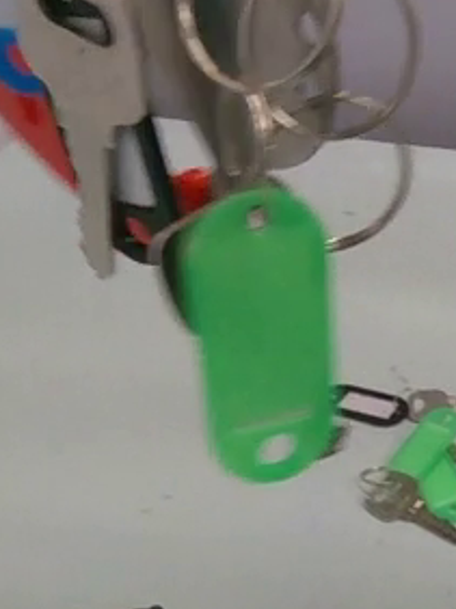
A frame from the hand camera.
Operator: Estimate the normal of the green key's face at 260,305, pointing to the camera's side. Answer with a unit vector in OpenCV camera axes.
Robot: x=0.21, y=0.23, z=-0.95
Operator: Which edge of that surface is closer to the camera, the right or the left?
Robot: The left edge.
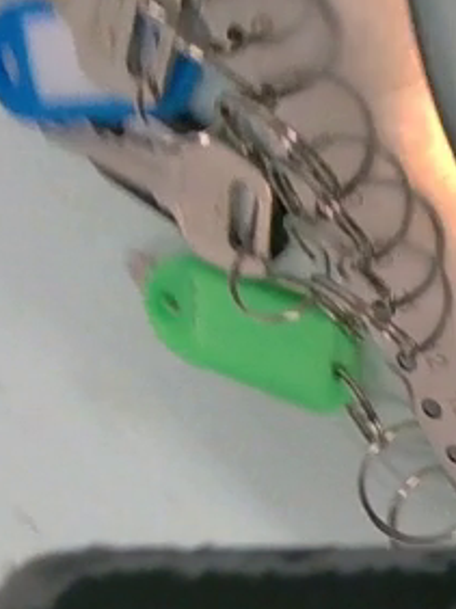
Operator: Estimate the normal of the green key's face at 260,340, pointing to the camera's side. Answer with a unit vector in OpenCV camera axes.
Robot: x=-0.62, y=0.37, z=-0.69
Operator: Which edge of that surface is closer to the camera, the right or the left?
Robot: The right edge.
